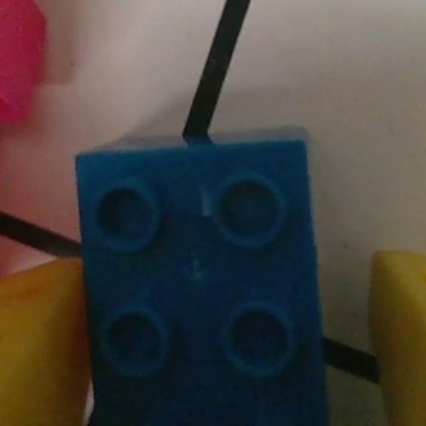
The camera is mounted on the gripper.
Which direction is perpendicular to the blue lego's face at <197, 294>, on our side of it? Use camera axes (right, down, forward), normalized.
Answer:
x=-0.09, y=0.21, z=-0.97
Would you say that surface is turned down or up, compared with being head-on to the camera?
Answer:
down
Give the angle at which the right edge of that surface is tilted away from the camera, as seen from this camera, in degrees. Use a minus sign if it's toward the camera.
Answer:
-7
